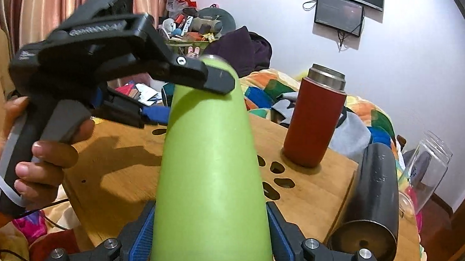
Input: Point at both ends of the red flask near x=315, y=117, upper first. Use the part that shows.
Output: x=330, y=68 and x=295, y=164
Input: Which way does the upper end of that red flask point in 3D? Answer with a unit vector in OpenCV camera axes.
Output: (0.18, -0.87, -0.47)
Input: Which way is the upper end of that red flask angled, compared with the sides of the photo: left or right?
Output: right
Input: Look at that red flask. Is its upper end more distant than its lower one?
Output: no
